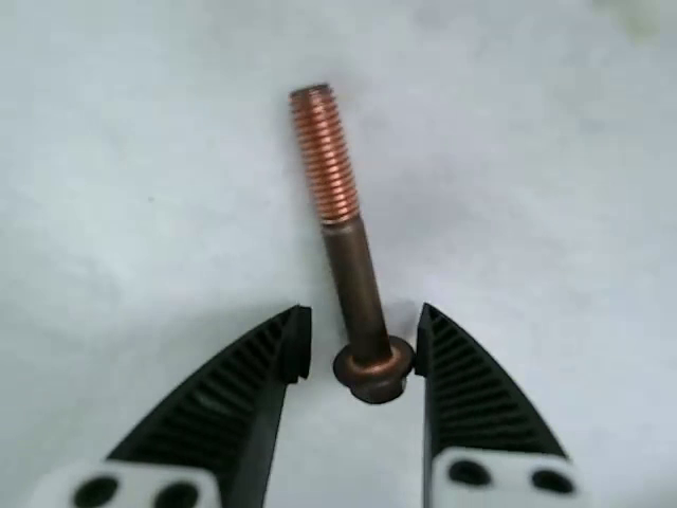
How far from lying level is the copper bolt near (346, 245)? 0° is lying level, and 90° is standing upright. 5°
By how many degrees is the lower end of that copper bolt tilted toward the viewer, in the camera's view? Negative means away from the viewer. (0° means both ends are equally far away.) -22
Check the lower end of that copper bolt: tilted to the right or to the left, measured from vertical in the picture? right
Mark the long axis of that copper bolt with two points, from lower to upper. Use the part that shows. (382, 403) and (309, 85)
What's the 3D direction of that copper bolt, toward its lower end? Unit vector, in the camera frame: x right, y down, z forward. [0.22, 0.91, 0.34]
